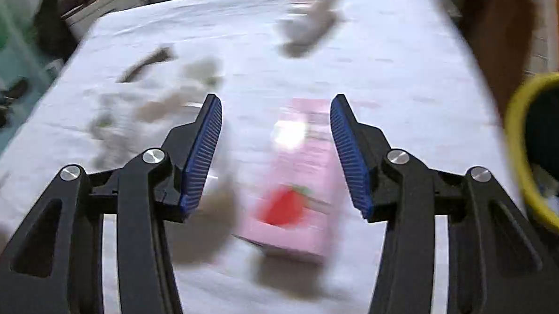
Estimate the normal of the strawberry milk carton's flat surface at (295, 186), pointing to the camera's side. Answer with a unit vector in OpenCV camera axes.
[-0.25, -0.54, -0.80]
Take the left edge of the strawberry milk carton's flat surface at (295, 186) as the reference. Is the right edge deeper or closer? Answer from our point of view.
closer
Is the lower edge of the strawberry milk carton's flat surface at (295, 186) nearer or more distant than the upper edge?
nearer
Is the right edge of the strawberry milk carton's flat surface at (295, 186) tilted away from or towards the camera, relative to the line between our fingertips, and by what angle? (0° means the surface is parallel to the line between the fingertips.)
towards by 15°
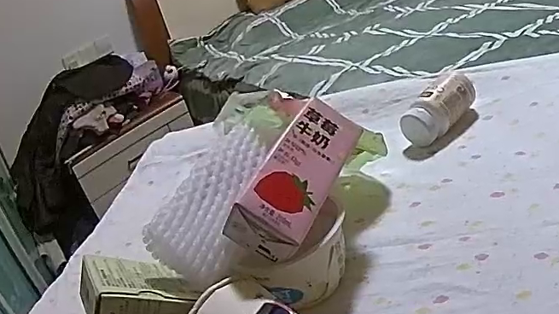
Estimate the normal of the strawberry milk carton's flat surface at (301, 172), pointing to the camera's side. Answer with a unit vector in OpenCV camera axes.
[0.33, -0.54, -0.78]
